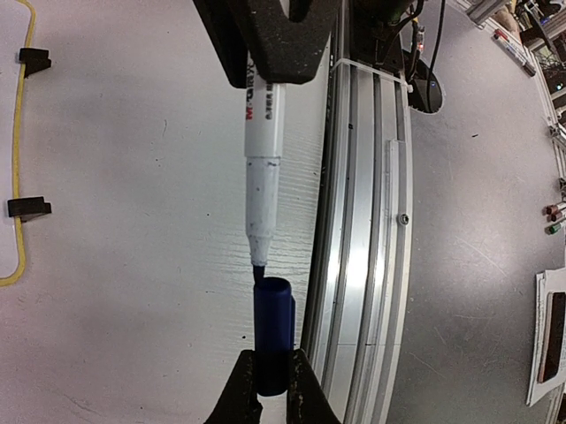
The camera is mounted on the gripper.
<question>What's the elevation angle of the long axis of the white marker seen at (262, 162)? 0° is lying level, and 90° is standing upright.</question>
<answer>25°</answer>
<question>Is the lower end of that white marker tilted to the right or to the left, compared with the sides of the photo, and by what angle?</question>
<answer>2° left</answer>
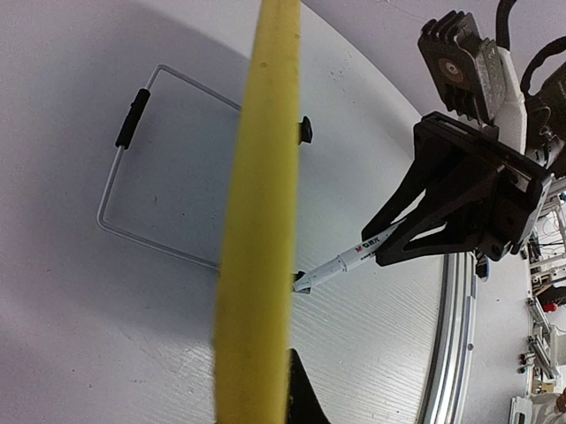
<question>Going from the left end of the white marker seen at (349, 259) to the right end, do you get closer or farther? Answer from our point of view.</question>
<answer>Farther</answer>
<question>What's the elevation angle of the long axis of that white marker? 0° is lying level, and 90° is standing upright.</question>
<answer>31°</answer>
